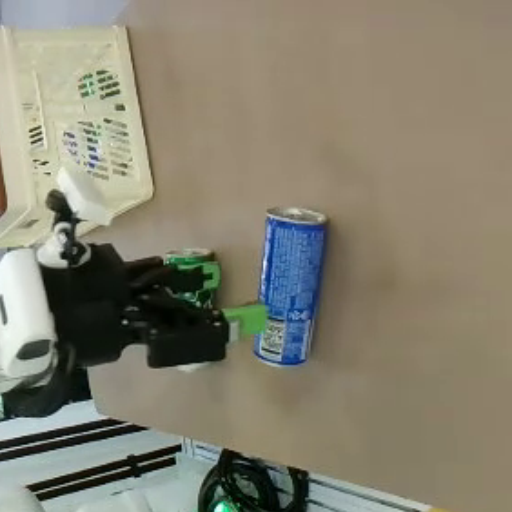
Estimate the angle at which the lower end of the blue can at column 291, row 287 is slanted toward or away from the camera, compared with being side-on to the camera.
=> Away by 17°
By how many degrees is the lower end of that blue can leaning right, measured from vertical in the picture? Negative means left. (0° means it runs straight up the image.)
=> -4
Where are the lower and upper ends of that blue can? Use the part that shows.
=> column 285, row 365 and column 295, row 208
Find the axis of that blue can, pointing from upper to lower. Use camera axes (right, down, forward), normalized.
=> x=-0.05, y=0.97, z=0.25
